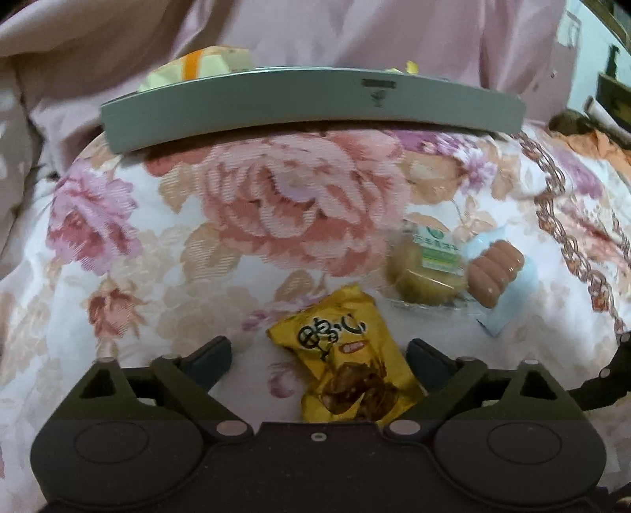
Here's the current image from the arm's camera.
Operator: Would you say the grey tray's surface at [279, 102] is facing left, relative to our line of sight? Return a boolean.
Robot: False
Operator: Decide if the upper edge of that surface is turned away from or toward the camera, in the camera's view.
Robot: Toward.
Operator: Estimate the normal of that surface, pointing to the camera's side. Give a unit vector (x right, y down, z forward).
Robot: x=0.24, y=0.73, z=-0.64
